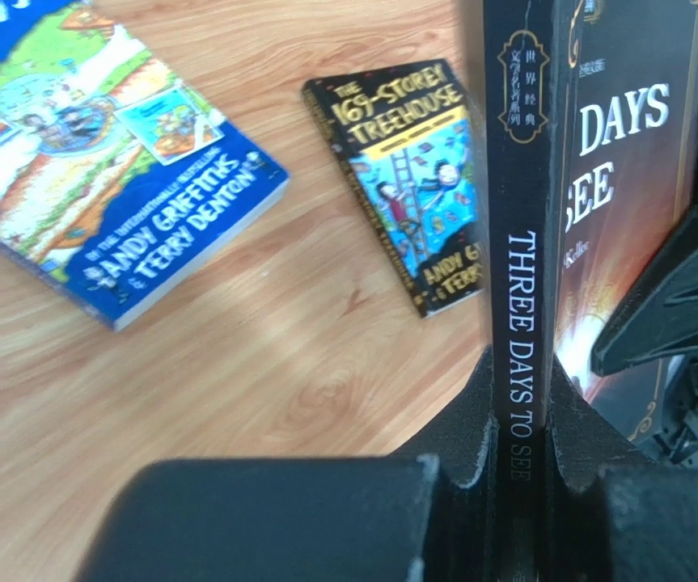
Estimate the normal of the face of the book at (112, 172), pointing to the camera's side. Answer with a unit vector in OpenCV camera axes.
x=0.29, y=-0.31, z=-0.90
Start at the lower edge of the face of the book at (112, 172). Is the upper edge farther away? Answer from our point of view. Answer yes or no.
yes
